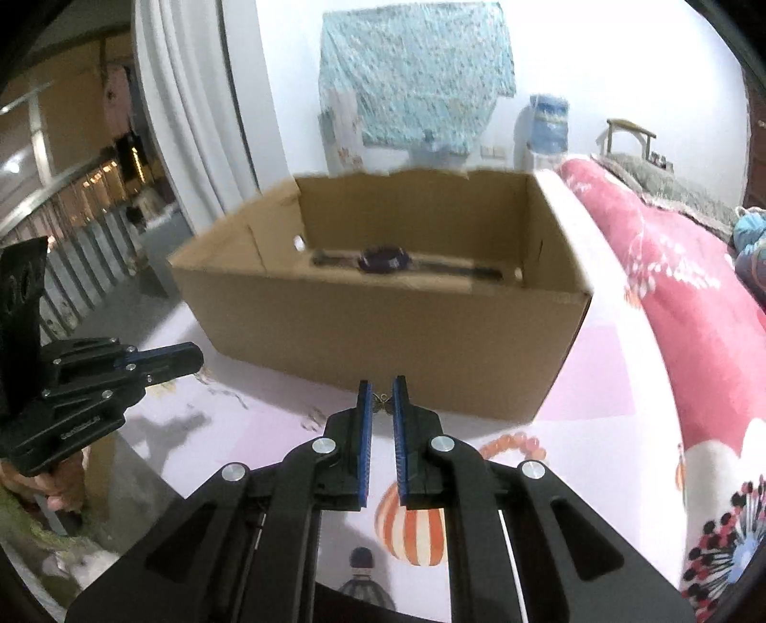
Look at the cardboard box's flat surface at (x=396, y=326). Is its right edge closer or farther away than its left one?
Closer.
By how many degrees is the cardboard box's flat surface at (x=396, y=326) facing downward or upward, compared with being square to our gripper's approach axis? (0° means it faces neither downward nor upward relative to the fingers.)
Down by 32°.
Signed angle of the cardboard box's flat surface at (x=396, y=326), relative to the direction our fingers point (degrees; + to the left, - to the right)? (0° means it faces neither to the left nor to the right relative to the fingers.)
22
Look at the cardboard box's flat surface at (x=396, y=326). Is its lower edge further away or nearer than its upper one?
Further away.
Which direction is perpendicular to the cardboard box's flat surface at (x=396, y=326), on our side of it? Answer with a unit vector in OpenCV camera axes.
(-0.32, 0.68, -0.66)
